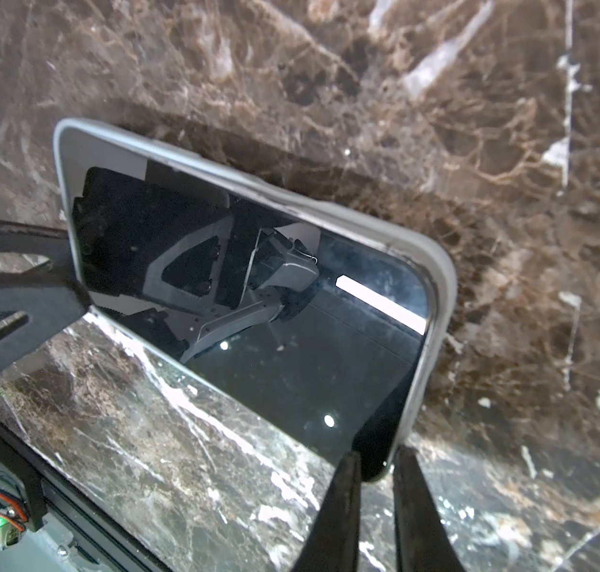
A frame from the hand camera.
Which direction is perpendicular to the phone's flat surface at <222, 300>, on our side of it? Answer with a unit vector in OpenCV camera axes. x=-0.53, y=0.27, z=-0.81
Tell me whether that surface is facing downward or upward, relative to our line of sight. downward
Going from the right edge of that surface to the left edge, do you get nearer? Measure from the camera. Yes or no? no
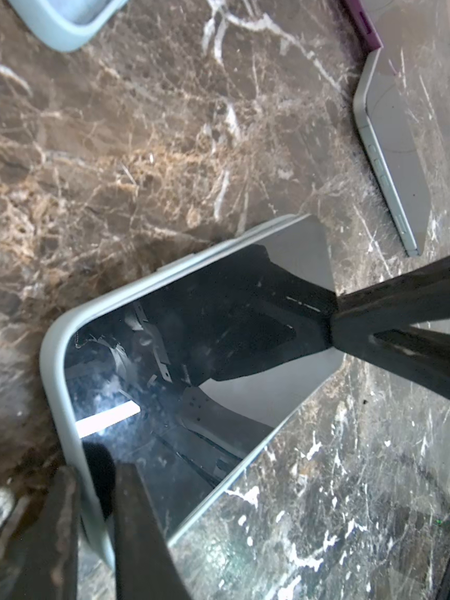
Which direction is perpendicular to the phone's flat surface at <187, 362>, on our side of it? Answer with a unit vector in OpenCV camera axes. x=0.79, y=-0.06, z=-0.61
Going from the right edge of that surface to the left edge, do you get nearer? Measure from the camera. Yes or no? yes
